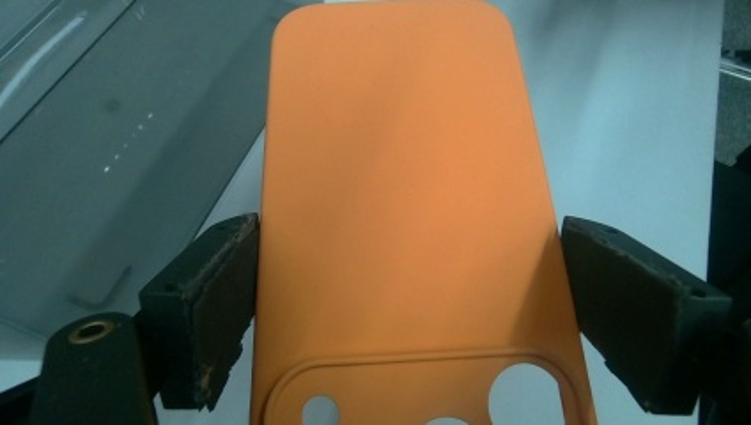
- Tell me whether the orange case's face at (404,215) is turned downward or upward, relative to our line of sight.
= Up
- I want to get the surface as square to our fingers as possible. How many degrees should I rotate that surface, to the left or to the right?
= Turn it 1° left
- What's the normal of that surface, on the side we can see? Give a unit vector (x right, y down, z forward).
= x=0.01, y=-0.36, z=-0.93
